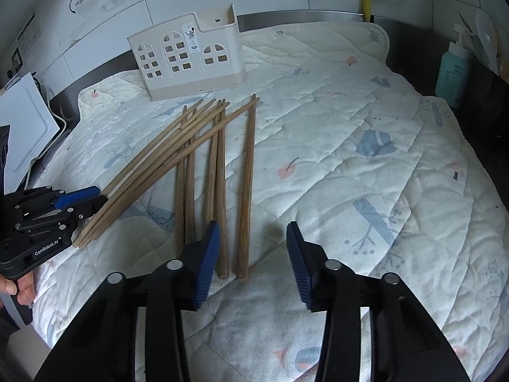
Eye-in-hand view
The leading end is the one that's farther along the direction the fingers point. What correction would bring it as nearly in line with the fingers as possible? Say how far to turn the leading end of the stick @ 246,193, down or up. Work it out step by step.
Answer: Ends: upper 252,105; lower 241,281
Axis, lower to upper (right, down, forward): (0.03, -0.78, 0.62)
Fingers: (-0.02, -0.33, 0.94)
Result: Turn it 32 degrees down
